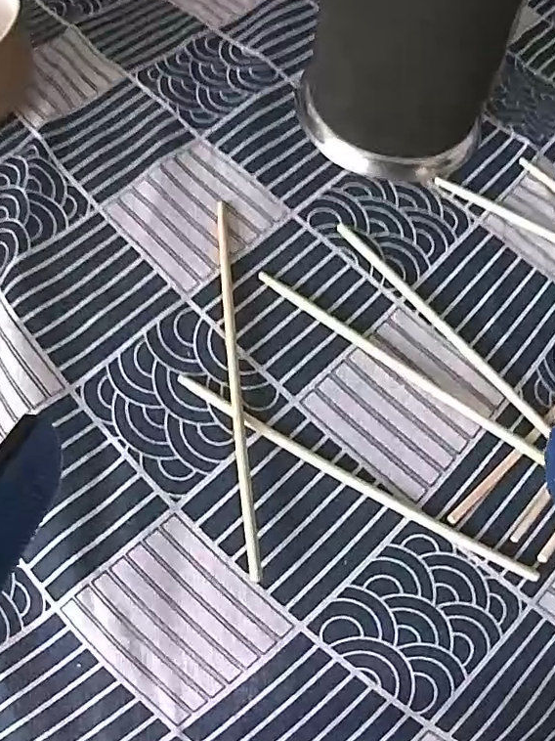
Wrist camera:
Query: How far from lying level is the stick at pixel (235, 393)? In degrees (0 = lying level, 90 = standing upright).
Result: 2°.
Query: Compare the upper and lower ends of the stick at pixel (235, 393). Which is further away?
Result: The upper end.
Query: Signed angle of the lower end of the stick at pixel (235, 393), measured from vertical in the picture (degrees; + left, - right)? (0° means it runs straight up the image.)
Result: -5
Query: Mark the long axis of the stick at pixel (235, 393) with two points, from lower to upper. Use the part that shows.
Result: (256, 584) and (220, 200)
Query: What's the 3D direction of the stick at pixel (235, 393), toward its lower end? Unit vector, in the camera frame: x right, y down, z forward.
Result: [0.11, 0.93, -0.34]
